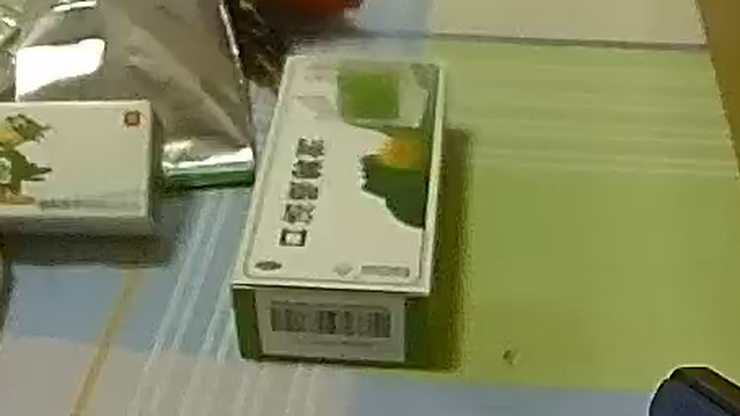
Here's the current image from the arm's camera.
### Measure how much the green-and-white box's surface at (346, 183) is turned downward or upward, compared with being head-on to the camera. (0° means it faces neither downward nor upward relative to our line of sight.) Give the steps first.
Normal (right, down, forward): [-0.02, -0.75, -0.66]
Result: Up by 50 deg

